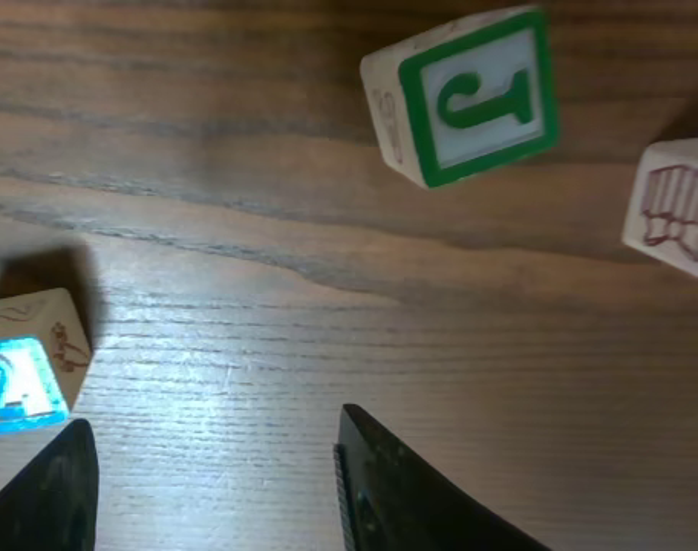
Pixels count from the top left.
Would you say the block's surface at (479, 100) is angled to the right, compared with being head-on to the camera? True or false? True.
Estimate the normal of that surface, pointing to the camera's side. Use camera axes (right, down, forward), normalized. x=0.23, y=0.40, z=-0.89
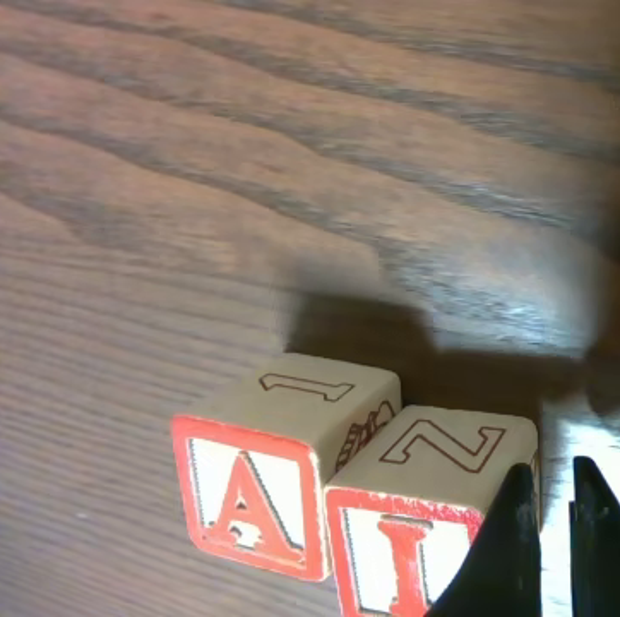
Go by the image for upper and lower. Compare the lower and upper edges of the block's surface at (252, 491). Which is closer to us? The upper edge.
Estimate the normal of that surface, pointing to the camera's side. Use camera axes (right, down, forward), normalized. x=-0.63, y=0.26, z=-0.73
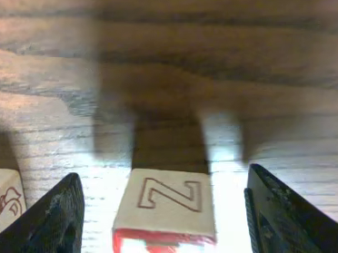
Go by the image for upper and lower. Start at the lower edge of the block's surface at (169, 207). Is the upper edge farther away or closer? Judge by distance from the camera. Farther away.
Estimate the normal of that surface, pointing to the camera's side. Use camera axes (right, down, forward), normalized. x=0.00, y=-0.86, z=-0.50
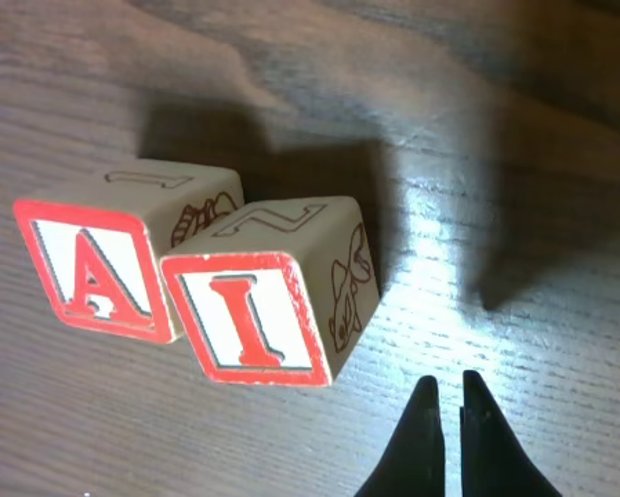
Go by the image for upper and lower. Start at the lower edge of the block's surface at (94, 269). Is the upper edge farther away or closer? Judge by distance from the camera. Closer.
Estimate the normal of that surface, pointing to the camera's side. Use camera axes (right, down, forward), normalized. x=-0.44, y=0.38, z=-0.81
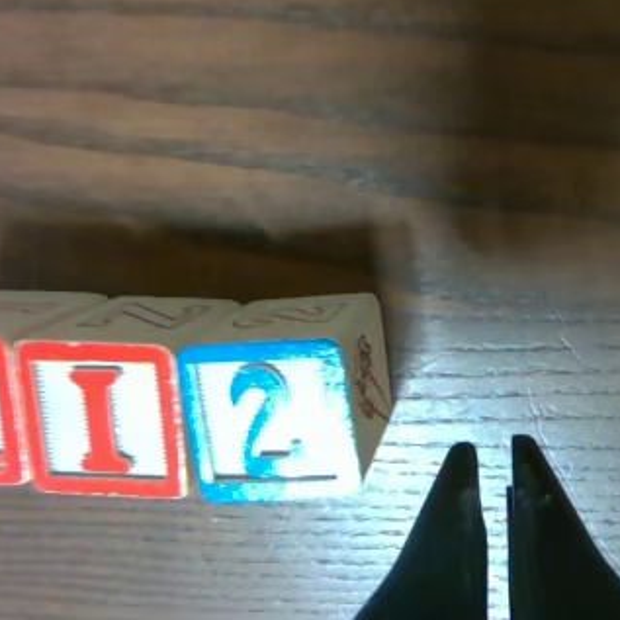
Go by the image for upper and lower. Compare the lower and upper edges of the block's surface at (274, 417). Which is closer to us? The upper edge.
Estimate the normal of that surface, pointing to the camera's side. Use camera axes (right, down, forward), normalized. x=-0.29, y=0.25, z=-0.92
